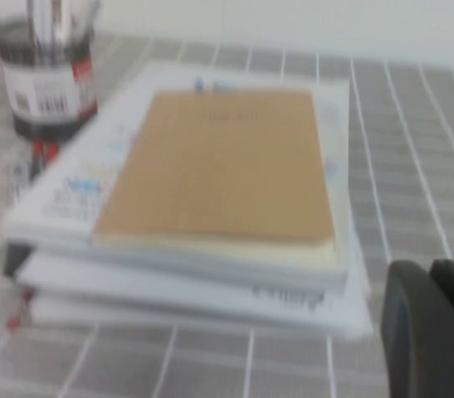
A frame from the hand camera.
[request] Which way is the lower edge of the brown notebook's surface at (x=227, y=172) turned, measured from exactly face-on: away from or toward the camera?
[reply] Toward the camera.
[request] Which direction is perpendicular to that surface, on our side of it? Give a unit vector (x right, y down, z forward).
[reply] [0.01, -0.77, -0.64]
